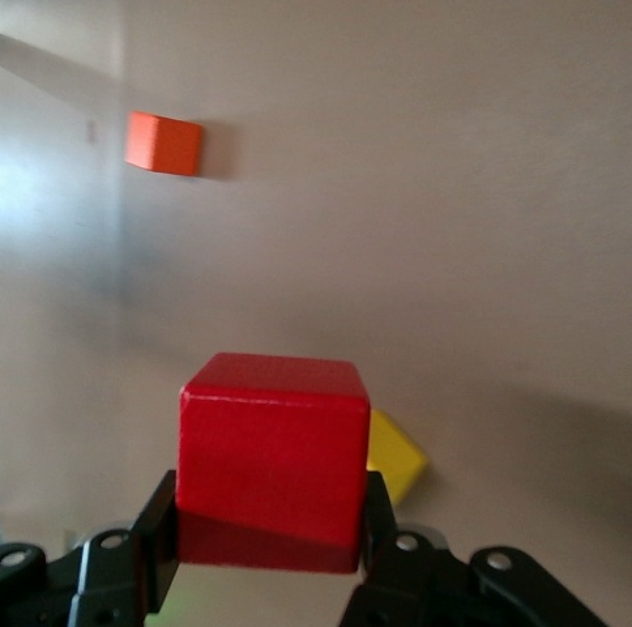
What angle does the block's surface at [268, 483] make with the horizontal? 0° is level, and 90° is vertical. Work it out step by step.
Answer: Normal (right, down, forward): x=-0.04, y=0.05, z=-1.00
Up: x=-0.70, y=0.06, z=-0.71
Result: 42 deg.
